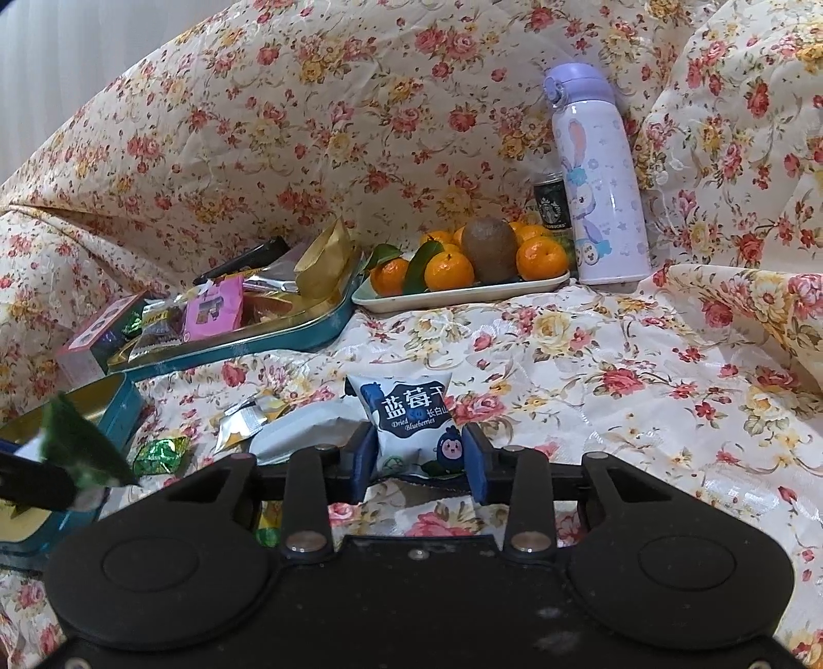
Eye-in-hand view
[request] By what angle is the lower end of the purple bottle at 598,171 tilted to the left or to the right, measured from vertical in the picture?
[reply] right by 12 degrees
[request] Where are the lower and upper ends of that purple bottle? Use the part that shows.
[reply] 615,284 and 570,61
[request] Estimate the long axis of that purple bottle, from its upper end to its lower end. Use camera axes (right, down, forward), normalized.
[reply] x=0.14, y=0.98, z=0.13
